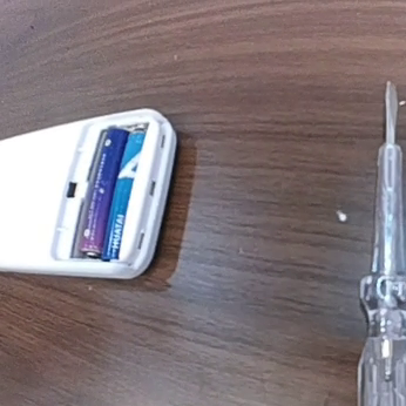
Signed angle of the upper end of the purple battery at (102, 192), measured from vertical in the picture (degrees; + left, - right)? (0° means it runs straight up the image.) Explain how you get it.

Ends: upper (119, 128); lower (89, 256)
Result: -13

